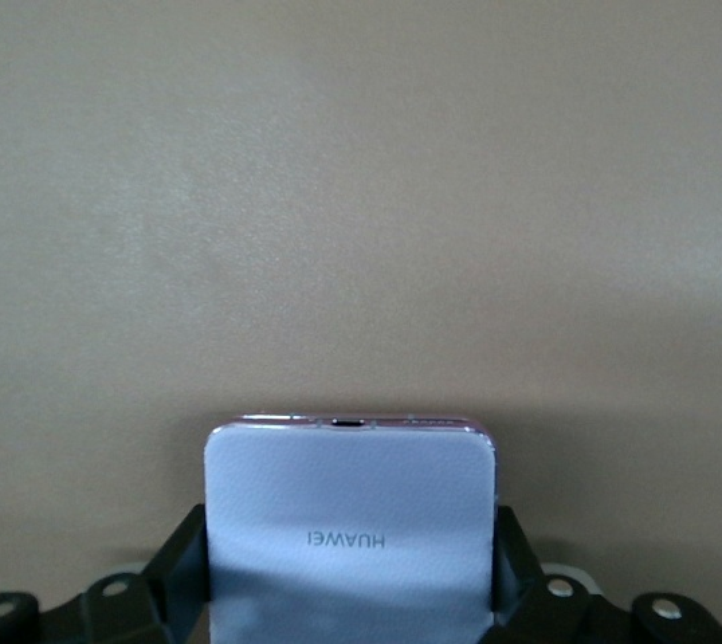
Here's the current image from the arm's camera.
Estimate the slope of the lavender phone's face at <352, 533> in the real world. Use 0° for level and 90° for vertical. 7 degrees
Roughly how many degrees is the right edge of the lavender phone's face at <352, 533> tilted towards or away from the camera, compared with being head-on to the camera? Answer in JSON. {"direction": "towards", "degrees": 5}
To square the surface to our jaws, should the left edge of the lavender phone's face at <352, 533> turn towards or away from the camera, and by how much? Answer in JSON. {"turn": "towards", "degrees": 1}
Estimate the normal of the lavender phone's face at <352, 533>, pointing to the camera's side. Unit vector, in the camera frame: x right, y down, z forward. [-0.08, 0.04, -1.00]
